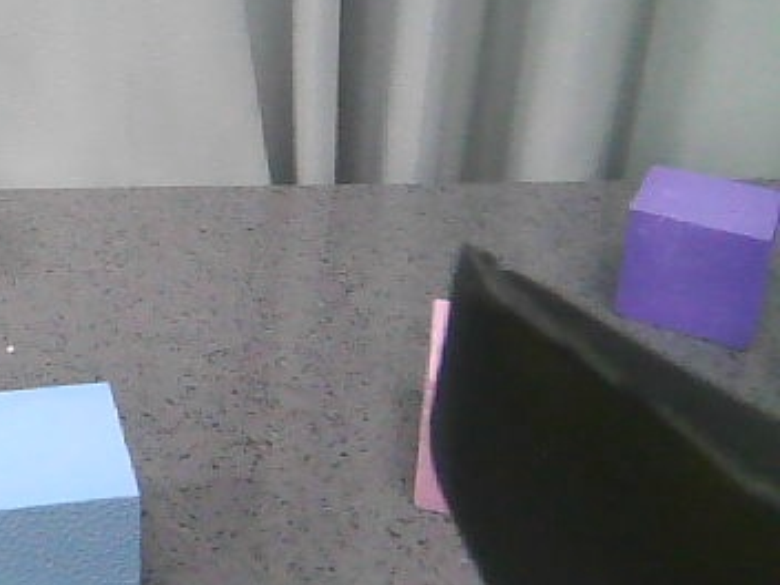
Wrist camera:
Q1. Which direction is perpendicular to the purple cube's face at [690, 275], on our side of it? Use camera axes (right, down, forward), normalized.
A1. x=-0.38, y=0.46, z=-0.80

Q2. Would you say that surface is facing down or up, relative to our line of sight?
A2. Down

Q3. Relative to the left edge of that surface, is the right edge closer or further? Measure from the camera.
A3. Closer

